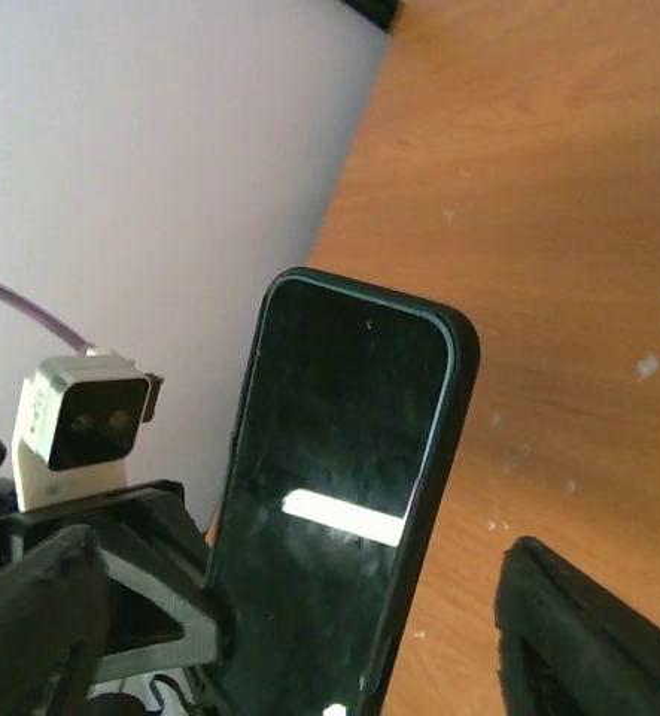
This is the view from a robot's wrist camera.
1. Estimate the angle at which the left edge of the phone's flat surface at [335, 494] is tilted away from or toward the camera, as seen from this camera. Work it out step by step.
Normal (right, down, forward): x=-0.62, y=0.07, z=-0.78
Result: Away by 39°.
